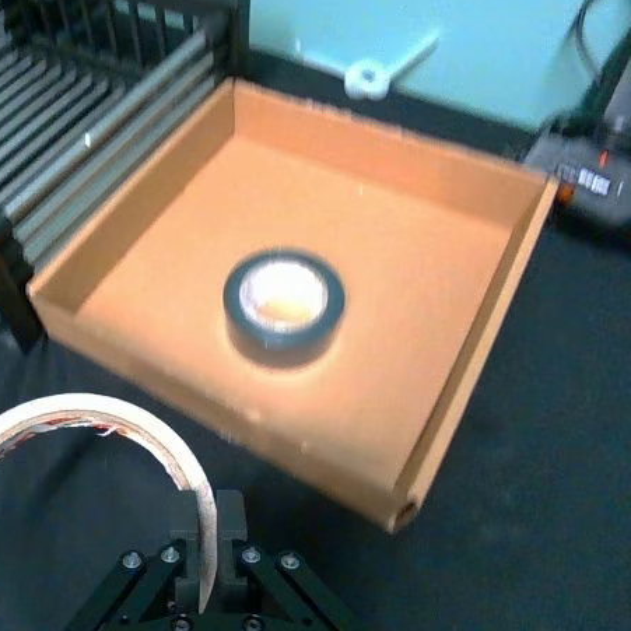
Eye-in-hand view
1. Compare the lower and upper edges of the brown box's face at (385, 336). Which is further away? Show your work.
Normal (right, down, forward): [0.10, -0.58, -0.81]
Result: upper
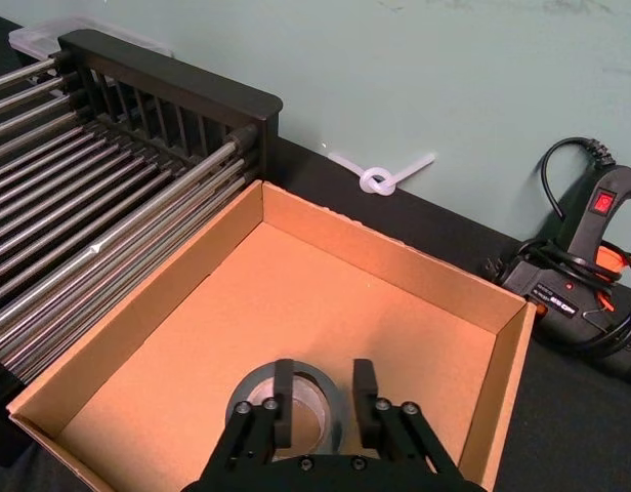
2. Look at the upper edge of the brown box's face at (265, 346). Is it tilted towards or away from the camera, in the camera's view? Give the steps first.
Normal (right, down, forward): [0.06, -0.67, -0.74]
Result: away
